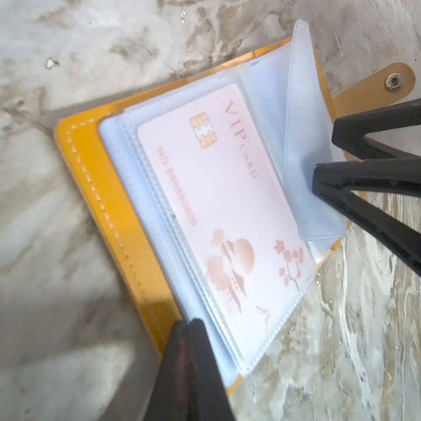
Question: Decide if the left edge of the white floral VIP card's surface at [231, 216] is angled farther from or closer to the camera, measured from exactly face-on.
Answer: closer

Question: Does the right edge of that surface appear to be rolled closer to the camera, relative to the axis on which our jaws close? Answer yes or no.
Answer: no

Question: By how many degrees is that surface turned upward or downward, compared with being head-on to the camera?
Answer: 6° up

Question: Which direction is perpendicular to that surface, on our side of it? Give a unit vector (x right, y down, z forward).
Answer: x=0.64, y=-0.08, z=-0.77

